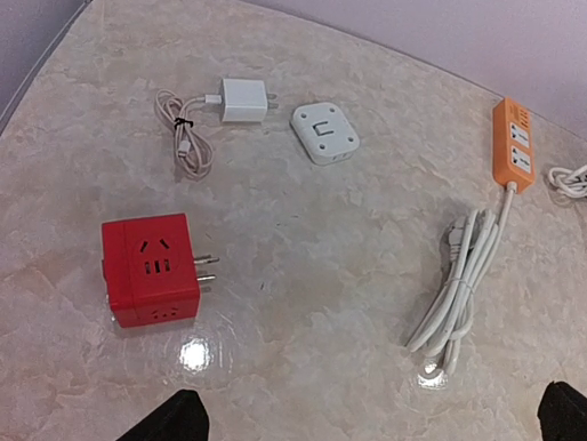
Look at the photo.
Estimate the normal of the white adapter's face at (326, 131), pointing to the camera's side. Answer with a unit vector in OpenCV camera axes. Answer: (0.27, -0.43, -0.86)
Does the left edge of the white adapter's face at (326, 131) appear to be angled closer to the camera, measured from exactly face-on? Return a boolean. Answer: True
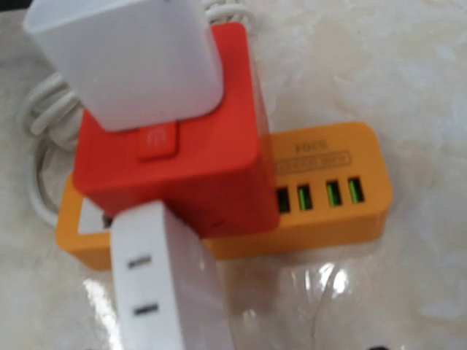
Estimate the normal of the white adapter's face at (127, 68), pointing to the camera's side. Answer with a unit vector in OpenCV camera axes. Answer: (0.08, 0.83, -0.55)
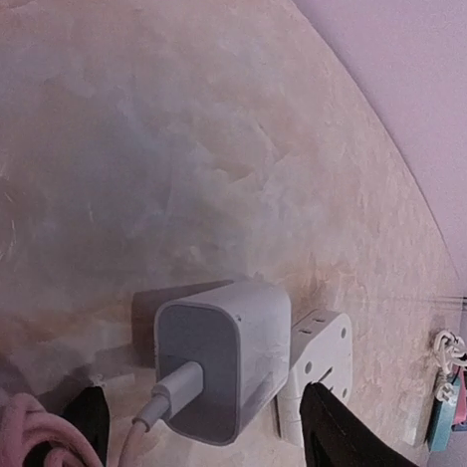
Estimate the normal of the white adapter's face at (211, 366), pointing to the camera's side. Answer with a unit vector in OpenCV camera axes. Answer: (-0.24, 0.03, -0.97)
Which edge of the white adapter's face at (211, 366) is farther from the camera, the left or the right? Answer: The left edge
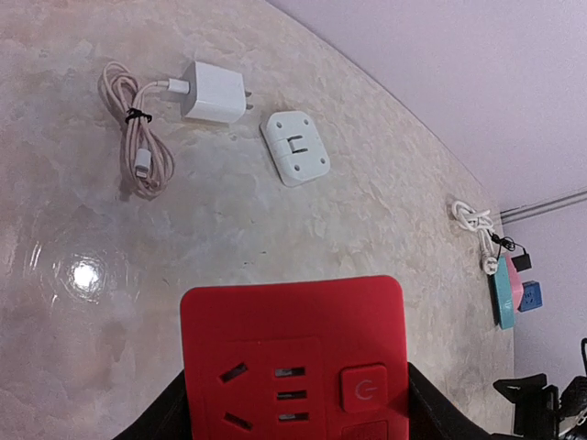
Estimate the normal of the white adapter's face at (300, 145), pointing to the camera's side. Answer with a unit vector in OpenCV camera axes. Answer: (0.64, -0.23, -0.74)
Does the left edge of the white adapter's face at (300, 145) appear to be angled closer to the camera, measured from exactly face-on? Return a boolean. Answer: True
